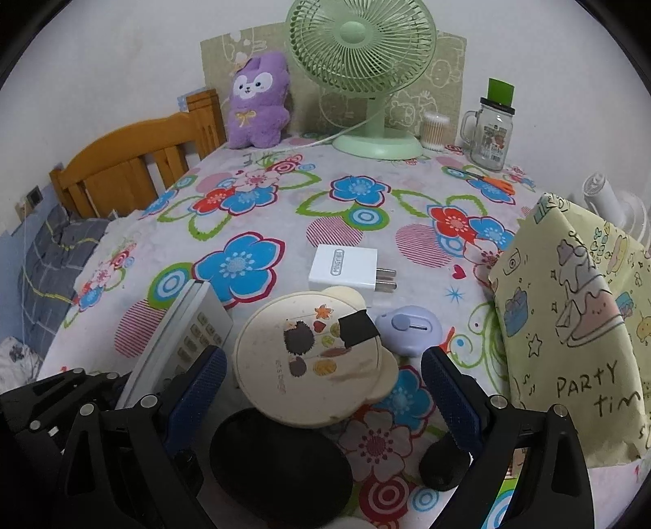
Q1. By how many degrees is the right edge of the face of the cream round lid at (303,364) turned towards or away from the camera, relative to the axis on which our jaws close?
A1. 3° towards

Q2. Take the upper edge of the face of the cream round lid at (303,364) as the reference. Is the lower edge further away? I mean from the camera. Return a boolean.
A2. False

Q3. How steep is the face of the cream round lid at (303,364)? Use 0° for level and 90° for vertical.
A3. 1°

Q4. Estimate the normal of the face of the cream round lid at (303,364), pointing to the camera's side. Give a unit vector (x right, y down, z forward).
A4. [-0.04, -0.70, -0.71]

